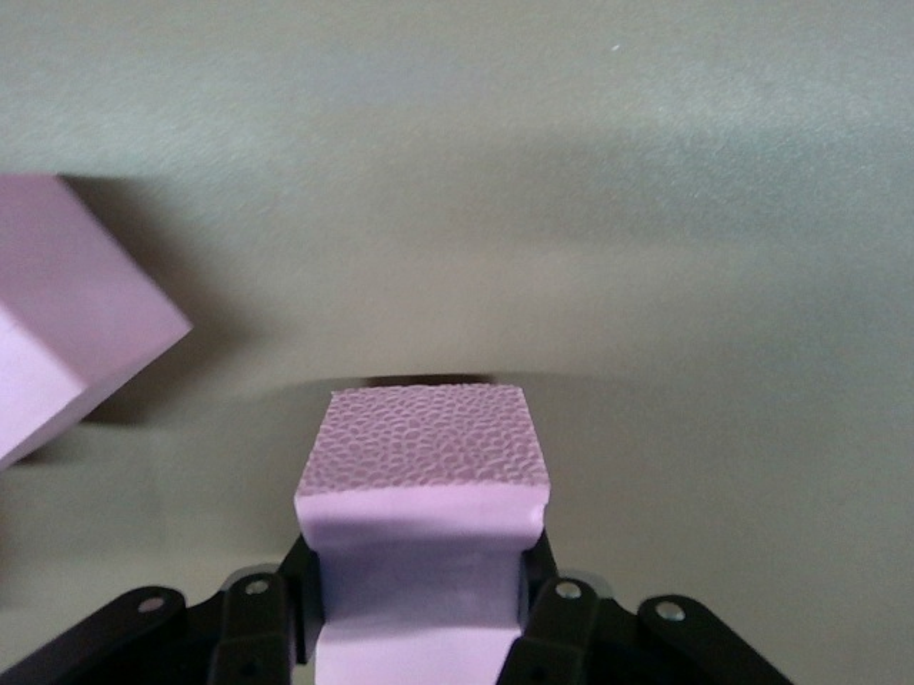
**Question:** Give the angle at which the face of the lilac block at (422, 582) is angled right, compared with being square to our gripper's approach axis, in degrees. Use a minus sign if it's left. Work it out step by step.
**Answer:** Normal (right, down, forward): x=0.03, y=0.28, z=-0.96
Fingers: x=0.01, y=-0.08, z=1.00
Result: 2

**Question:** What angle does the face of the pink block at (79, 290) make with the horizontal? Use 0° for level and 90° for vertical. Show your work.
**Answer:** Normal (right, down, forward): x=0.82, y=-0.55, z=-0.15
Up: x=0.02, y=0.29, z=-0.96
Result: 90°.

